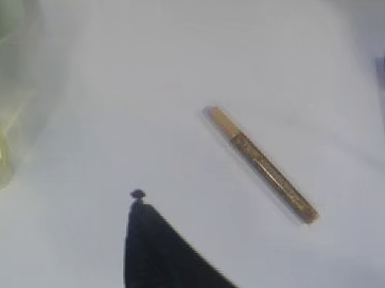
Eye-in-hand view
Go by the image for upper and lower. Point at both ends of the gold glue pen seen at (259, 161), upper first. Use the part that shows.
(209, 107) and (314, 220)
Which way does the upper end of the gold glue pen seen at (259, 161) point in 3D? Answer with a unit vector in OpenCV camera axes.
x=-0.65, y=-0.76, z=0.01
